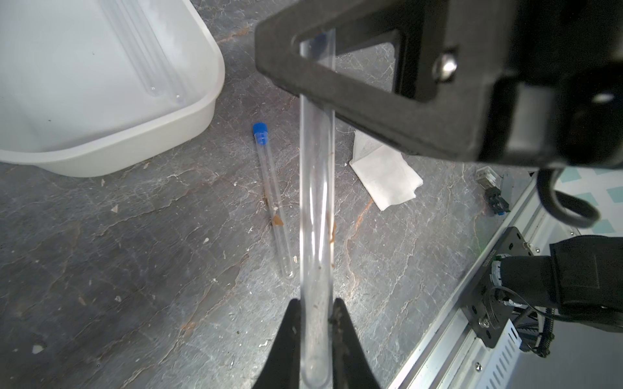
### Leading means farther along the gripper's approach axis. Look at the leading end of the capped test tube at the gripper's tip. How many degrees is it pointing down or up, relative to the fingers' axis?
61° up

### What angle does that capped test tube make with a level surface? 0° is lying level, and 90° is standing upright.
15°

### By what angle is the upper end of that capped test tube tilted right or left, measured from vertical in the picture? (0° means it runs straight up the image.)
1° right

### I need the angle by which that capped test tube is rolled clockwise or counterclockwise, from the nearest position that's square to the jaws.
2° clockwise

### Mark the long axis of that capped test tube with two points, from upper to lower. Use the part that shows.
(320, 95) and (314, 388)

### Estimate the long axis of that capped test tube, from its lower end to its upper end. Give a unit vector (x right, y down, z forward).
(0.02, -1.00, 0.02)

